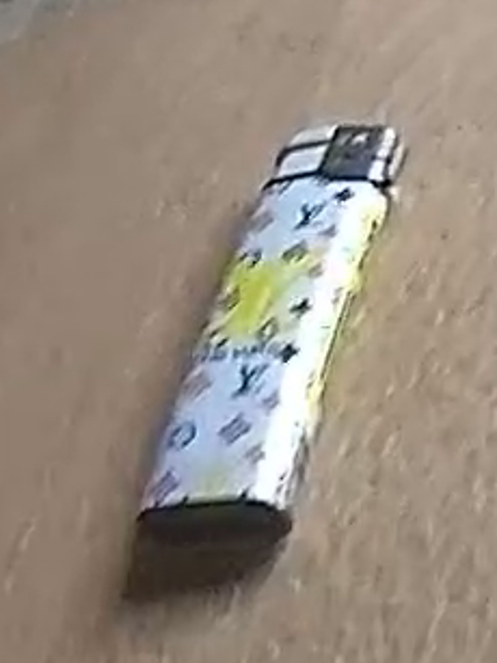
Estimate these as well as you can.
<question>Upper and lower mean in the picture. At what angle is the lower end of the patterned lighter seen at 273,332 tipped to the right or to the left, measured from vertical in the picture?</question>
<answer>To the left by 21 degrees.</answer>
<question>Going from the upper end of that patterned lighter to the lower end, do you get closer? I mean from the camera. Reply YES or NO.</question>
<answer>YES</answer>
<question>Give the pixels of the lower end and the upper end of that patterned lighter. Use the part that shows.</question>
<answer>198,553 and 364,118</answer>
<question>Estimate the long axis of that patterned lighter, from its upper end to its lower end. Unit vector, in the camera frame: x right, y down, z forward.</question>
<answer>(-0.26, 0.69, -0.68)</answer>
